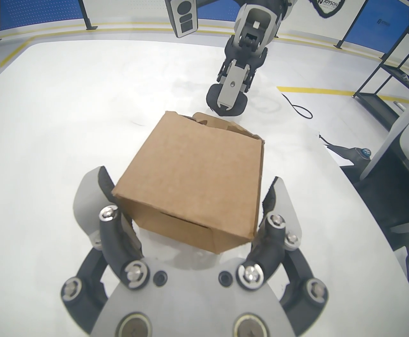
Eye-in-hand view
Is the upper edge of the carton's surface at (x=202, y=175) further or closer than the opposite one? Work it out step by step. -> Normal (right, down, forward): (0.16, -0.59, -0.79)
Result: Further
